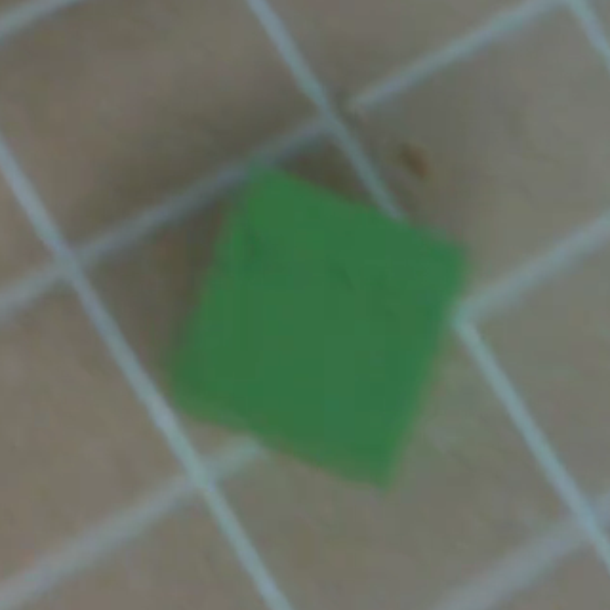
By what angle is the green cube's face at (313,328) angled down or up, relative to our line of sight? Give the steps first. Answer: Normal (right, down, forward): [-0.03, -0.22, -0.97]
Result: 12 degrees up
